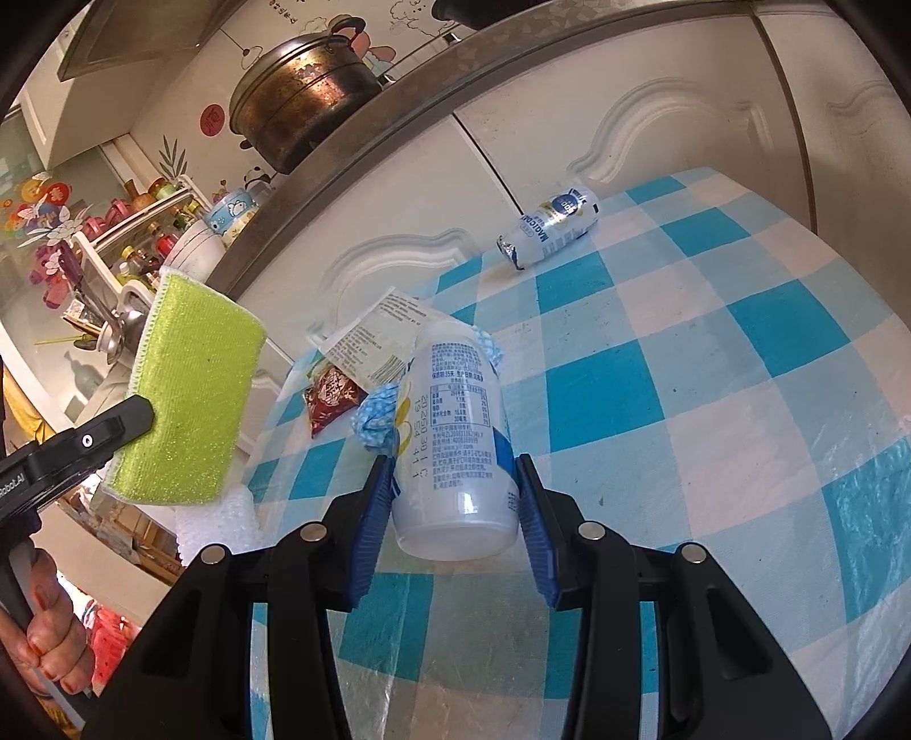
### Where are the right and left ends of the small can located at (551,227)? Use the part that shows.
(596,196) and (507,259)

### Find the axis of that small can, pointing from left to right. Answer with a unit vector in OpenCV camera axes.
[0.79, -0.59, -0.16]

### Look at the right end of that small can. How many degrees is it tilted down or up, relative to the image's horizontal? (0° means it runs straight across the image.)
35° up.

